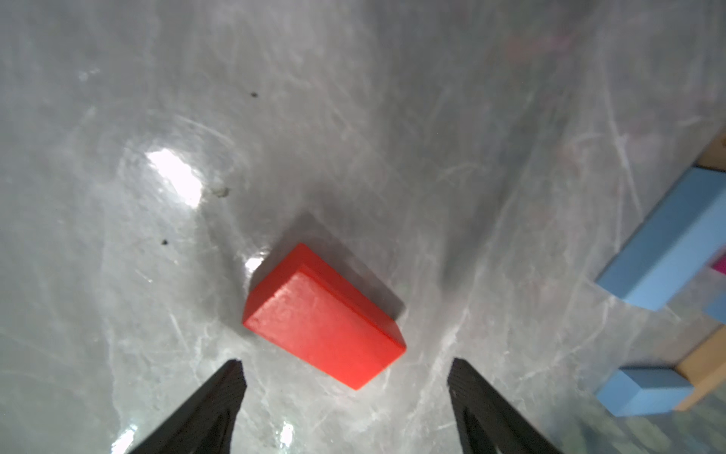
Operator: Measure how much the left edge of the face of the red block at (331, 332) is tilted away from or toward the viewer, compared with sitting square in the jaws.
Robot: 10° toward
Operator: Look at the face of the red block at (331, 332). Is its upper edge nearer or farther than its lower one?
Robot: nearer
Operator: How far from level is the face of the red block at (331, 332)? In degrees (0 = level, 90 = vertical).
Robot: 1°
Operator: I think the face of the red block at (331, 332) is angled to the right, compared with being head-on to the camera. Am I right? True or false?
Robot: true
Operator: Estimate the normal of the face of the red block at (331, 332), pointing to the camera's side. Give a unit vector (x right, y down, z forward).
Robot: x=0.22, y=0.42, z=-0.88
